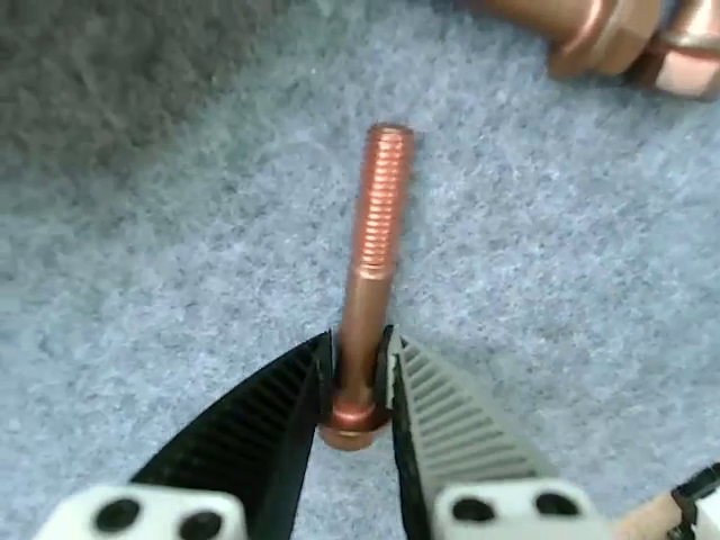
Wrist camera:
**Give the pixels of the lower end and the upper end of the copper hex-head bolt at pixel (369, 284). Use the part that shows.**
(345, 449) and (393, 124)

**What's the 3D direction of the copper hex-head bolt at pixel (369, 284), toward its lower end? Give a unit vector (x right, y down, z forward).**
(-0.12, 0.86, 0.50)

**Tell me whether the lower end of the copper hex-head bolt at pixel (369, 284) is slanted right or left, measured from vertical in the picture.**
left

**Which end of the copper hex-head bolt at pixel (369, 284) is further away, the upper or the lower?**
lower

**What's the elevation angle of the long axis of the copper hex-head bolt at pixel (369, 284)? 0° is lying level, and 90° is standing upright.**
0°

